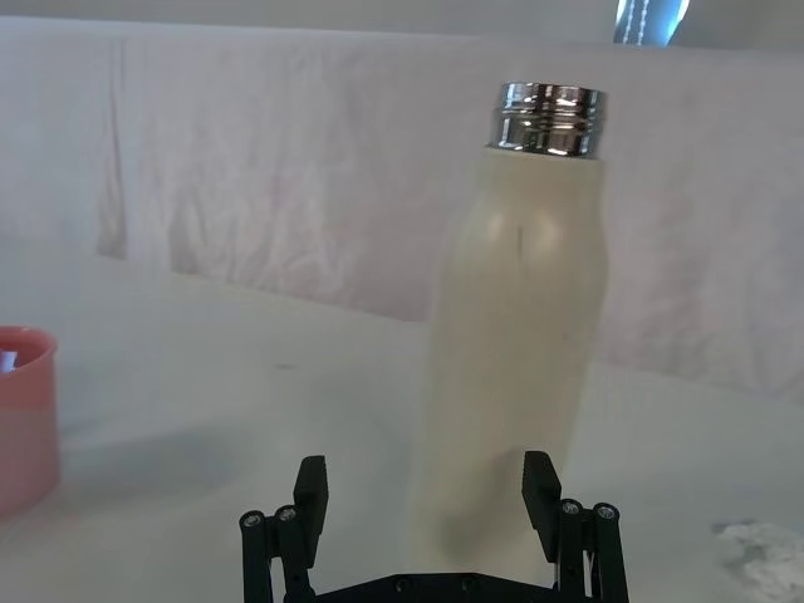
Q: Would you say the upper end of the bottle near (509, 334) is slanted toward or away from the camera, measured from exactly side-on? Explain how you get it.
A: Ends: upper (570, 86); lower (446, 581)
Axis, lower to upper (right, down, forward): [0.18, -0.95, -0.25]
Result: Toward.
